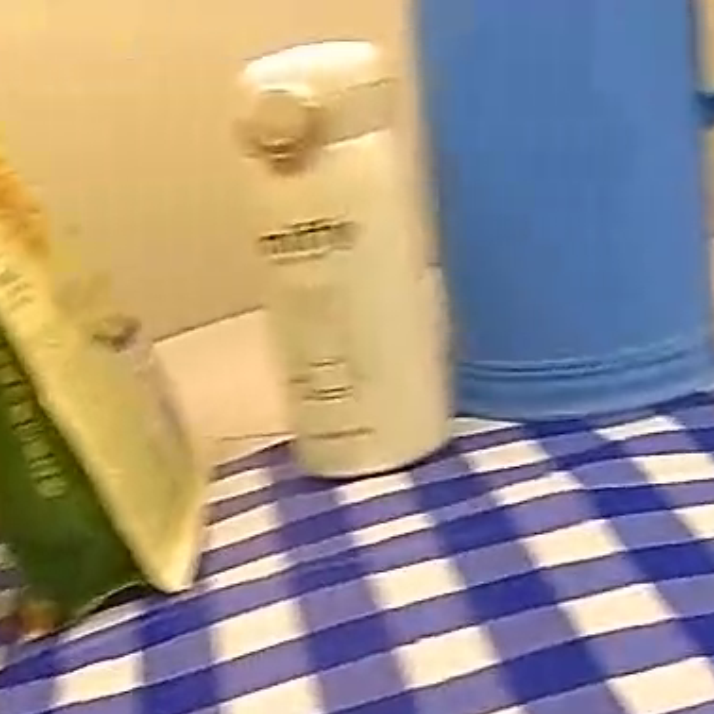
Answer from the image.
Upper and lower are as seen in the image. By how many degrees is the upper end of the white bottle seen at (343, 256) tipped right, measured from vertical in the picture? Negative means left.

-11

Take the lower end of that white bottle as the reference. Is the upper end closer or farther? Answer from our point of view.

Closer

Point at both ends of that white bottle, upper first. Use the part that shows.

(305, 45) and (387, 470)

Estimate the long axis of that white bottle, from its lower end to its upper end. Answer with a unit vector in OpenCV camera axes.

[-0.22, -0.94, -0.26]

